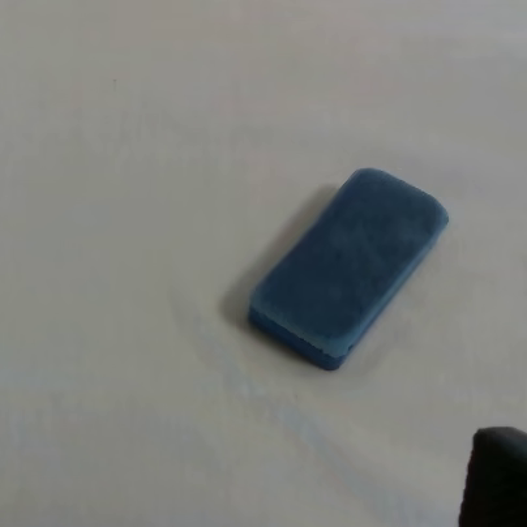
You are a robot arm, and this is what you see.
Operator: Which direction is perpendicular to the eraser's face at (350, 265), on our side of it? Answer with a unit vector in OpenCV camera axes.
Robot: [0.12, -0.55, -0.82]
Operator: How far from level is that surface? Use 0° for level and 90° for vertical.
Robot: 3 degrees
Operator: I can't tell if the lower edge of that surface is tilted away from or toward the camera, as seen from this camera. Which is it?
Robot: toward
